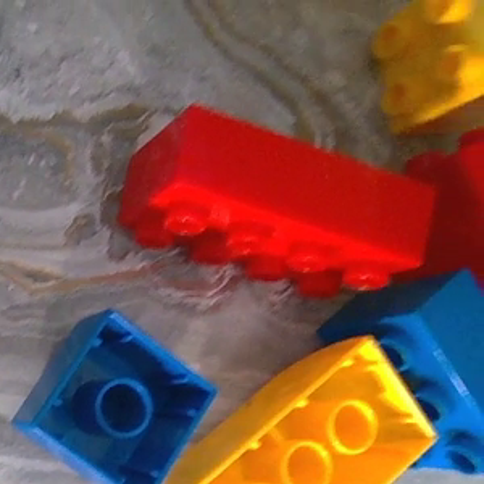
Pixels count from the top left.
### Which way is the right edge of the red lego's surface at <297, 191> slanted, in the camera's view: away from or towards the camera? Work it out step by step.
Normal (right, down, forward): (0.54, -0.20, -0.82)
Result: Away.

